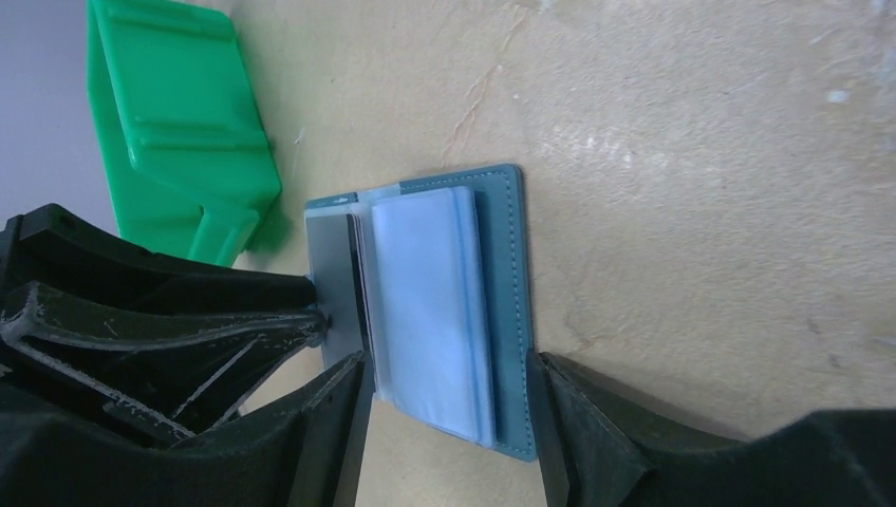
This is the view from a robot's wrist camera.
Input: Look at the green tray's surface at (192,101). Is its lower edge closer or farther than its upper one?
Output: Closer
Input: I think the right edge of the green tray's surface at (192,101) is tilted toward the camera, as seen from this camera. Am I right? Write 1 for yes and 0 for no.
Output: 0
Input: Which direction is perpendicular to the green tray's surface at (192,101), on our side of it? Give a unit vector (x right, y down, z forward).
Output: [0.65, -0.41, -0.64]
